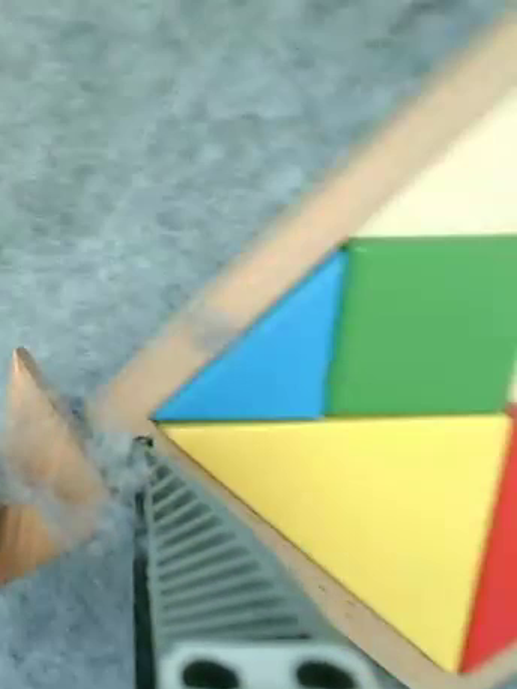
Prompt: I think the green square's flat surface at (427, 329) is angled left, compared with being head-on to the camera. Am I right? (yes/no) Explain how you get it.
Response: Normal (right, down, forward): [0.23, 0.34, -0.91]
Result: No.

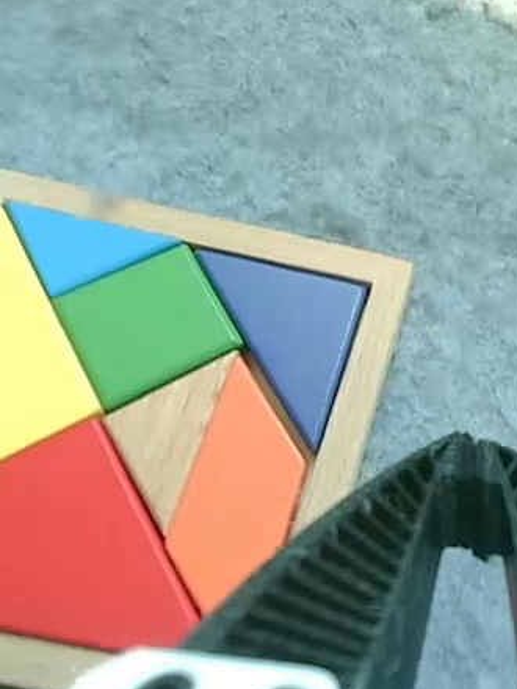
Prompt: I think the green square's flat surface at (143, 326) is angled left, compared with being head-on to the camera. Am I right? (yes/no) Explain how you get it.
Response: Normal (right, down, forward): [-0.16, -0.40, -0.90]
Result: Yes.

